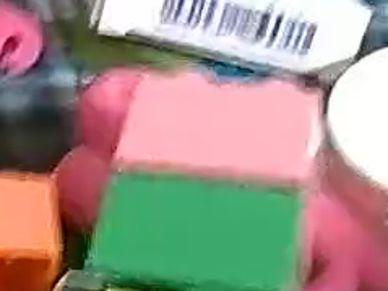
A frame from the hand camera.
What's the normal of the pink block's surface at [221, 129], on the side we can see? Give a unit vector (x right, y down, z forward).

[-0.04, -0.59, -0.80]

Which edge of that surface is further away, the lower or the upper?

the upper edge

